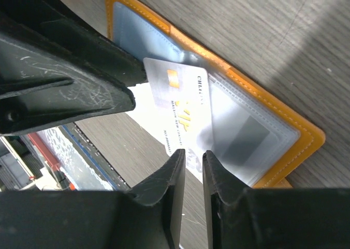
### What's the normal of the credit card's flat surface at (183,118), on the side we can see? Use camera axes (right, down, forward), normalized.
x=-0.64, y=0.50, z=-0.58

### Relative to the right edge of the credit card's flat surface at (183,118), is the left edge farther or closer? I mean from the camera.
Farther

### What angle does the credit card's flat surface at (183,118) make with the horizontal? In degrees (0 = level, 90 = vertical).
4°

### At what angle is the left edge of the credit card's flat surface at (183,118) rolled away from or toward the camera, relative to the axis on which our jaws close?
36° away from the camera

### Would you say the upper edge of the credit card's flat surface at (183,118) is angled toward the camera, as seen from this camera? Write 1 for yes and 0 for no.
1

